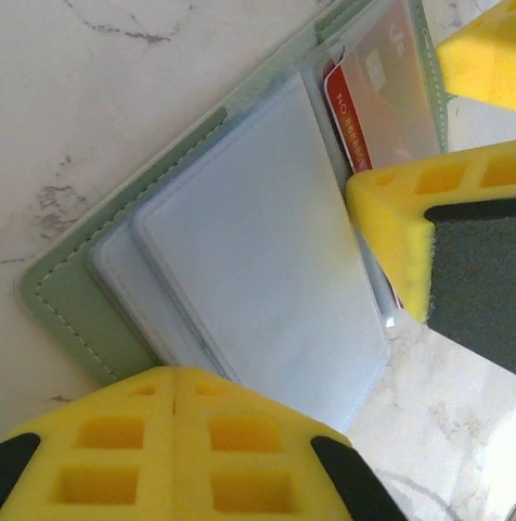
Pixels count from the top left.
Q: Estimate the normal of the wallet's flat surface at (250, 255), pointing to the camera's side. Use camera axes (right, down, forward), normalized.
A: [0.72, 0.10, -0.68]
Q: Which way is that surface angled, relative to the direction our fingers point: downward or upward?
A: up
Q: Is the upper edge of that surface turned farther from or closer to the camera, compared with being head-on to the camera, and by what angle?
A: closer by 8 degrees
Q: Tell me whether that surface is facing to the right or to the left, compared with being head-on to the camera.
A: right
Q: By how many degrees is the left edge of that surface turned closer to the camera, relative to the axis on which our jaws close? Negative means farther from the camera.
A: 36
